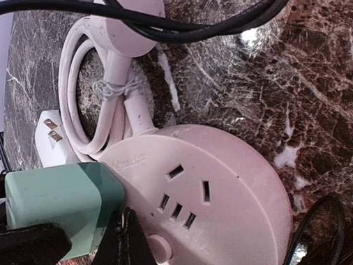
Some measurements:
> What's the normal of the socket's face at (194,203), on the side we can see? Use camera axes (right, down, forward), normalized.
(-0.51, 0.13, -0.85)
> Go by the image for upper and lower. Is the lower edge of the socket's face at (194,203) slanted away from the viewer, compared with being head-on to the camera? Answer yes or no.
Yes.
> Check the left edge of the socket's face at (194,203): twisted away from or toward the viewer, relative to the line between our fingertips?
Away.
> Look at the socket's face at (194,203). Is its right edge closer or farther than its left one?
Closer.
